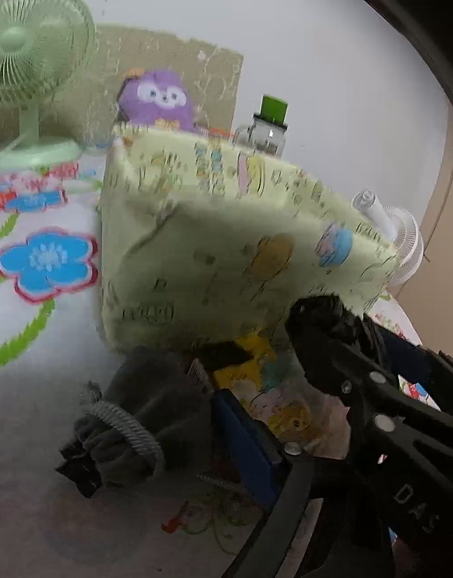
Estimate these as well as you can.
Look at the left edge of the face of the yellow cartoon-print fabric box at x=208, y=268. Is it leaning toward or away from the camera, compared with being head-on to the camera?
toward
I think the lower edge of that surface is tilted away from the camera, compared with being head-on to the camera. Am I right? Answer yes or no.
yes
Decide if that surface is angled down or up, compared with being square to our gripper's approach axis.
down
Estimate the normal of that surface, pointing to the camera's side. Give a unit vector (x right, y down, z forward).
x=0.28, y=0.72, z=-0.63
